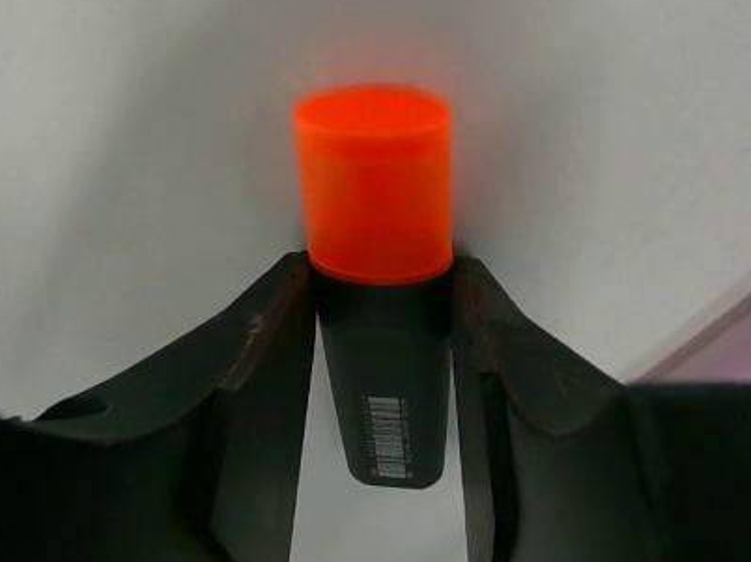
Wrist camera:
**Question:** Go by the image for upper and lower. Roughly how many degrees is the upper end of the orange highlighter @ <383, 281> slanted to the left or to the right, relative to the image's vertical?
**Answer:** 6 degrees to the left

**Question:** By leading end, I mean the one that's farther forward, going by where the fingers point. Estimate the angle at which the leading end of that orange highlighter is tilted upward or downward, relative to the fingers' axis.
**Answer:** 74 degrees upward

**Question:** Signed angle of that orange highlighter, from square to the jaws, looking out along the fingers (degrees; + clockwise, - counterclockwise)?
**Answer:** -3

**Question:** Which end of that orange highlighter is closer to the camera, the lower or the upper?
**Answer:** The upper end

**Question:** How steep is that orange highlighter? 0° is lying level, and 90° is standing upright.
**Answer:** 0 degrees

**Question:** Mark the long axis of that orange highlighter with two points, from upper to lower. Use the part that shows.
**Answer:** <361, 86> and <406, 488>

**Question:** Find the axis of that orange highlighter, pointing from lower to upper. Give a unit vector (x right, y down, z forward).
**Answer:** (-0.09, -0.74, -0.66)

